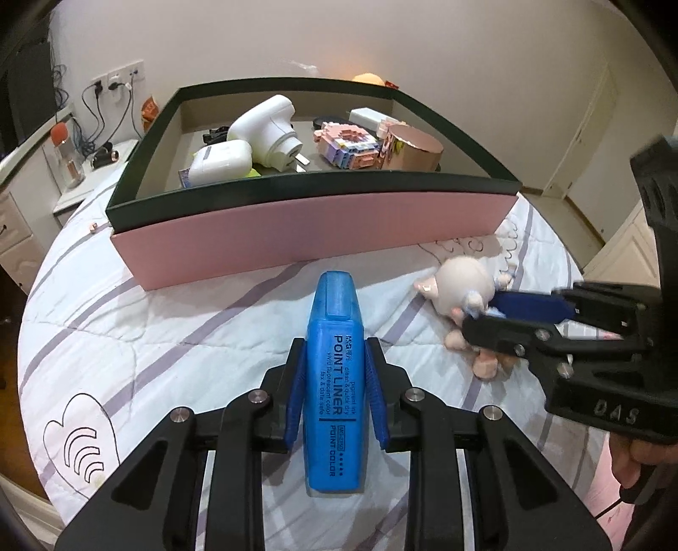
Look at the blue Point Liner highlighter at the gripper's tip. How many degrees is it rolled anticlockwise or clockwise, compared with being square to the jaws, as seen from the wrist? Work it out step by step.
Ends: upper (x=336, y=271); lower (x=334, y=492)
Axis, lower to upper (right, down, forward): [0.00, -0.88, 0.48]
Fingers: [-0.03, -0.25, 0.97]
Result: 1° clockwise.
